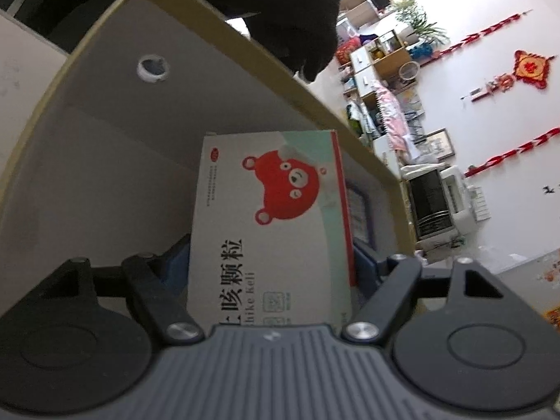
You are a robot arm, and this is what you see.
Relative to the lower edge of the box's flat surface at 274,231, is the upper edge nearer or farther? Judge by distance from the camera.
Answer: farther
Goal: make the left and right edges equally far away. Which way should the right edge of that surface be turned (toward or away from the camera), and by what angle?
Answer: turn it toward the camera by 1 degree
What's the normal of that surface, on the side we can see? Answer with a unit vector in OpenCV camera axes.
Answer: [0.03, -0.31, -0.95]
